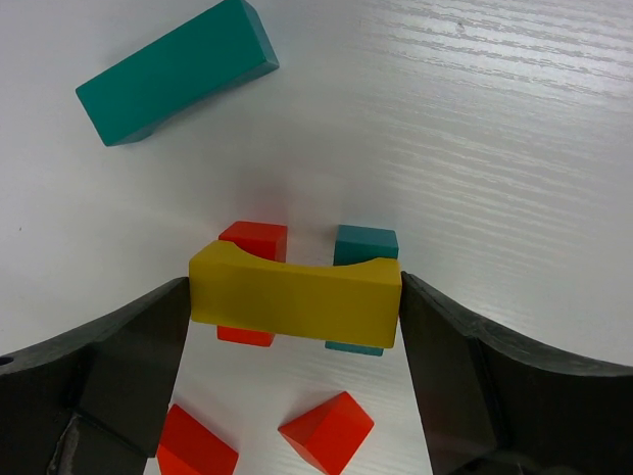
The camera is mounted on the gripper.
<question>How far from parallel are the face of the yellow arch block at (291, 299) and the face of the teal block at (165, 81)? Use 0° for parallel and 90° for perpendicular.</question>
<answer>5 degrees</answer>
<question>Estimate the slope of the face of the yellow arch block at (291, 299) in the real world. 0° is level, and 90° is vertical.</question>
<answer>4 degrees</answer>
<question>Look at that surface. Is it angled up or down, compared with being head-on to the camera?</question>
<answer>Down</answer>
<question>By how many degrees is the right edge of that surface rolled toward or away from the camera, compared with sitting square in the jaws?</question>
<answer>8 degrees toward</answer>
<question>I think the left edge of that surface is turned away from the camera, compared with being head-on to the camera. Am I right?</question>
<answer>Yes</answer>
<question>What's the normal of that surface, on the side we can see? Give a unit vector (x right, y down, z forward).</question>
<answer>x=-0.12, y=0.24, z=-0.96</answer>
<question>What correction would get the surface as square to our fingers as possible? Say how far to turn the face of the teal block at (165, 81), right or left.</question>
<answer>Turn it 8 degrees right</answer>
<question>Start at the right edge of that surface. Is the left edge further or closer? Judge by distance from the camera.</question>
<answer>Further</answer>
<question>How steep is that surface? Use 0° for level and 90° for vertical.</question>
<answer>1 degree</answer>
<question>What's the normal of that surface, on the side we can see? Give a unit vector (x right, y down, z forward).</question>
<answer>x=-0.10, y=0.32, z=-0.94</answer>
